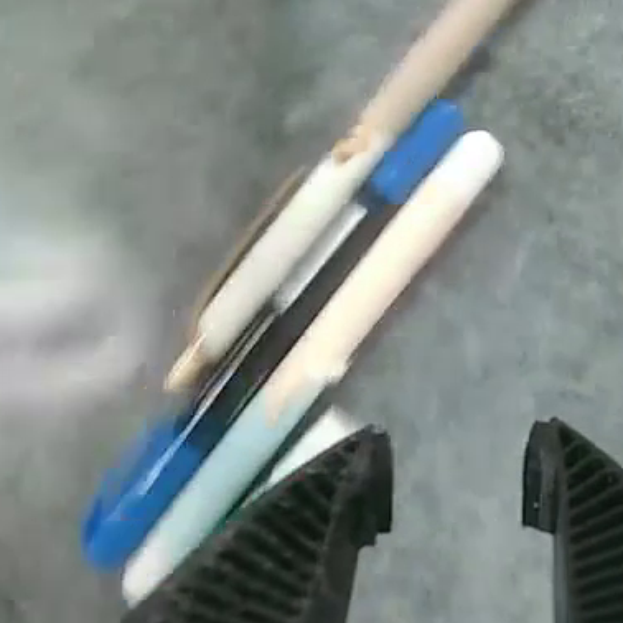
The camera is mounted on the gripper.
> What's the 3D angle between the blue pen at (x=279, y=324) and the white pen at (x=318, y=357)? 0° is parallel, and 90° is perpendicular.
2°
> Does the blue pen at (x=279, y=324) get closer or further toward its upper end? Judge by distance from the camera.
Closer
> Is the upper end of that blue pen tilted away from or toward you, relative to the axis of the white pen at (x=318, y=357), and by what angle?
2° away
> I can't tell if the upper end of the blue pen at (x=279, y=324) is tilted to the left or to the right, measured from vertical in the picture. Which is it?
Right
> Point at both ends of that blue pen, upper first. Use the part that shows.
(x=455, y=107) and (x=85, y=561)
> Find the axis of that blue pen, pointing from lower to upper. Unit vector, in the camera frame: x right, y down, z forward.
(0.62, -0.77, -0.13)
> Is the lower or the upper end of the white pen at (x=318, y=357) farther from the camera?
Lower
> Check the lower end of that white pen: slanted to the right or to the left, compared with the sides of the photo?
Left
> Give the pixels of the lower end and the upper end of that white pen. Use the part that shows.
(x=127, y=599) and (x=492, y=136)
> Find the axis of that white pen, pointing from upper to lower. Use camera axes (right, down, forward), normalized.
(-0.60, 0.78, 0.16)
